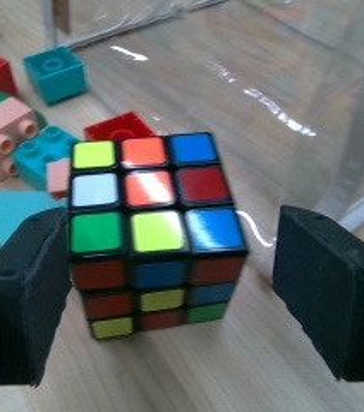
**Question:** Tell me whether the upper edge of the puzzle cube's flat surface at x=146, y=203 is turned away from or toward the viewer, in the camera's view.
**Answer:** away

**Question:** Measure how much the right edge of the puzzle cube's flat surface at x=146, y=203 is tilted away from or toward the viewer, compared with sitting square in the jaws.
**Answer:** 1 degree toward

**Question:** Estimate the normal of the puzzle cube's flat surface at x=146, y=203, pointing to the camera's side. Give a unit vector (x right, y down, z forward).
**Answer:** [0.07, -0.63, -0.77]

